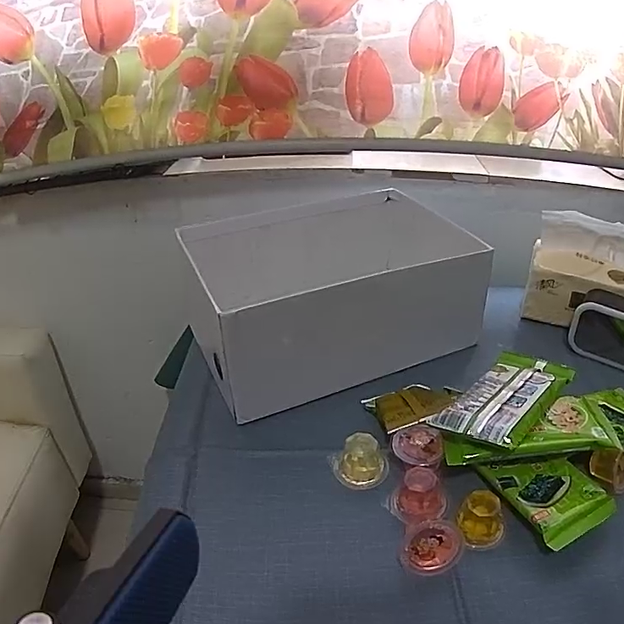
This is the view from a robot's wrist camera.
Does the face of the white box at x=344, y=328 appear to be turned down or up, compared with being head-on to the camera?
down
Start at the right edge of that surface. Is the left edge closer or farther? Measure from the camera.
closer
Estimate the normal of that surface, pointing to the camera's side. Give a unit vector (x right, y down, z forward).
[0.41, 0.47, -0.78]
